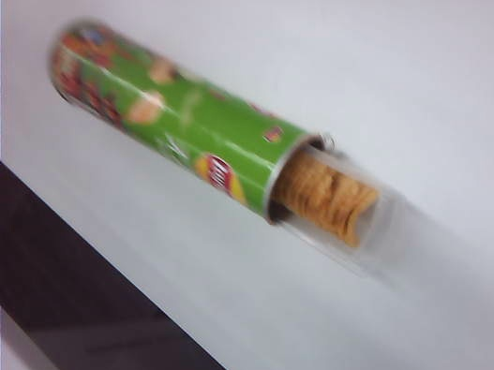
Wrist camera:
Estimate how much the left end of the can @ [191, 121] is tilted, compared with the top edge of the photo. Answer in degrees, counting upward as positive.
30
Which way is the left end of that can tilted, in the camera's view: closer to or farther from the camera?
Farther.
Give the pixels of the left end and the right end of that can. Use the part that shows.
[55, 44] and [302, 184]
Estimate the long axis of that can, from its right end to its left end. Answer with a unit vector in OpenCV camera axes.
[-0.77, -0.46, 0.44]
